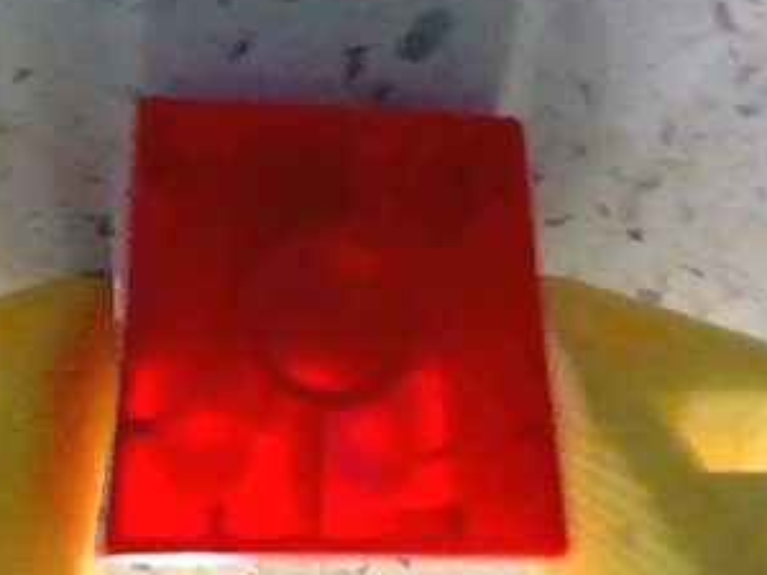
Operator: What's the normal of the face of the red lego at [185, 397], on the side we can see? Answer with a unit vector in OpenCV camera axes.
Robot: [0.19, -0.07, -0.98]
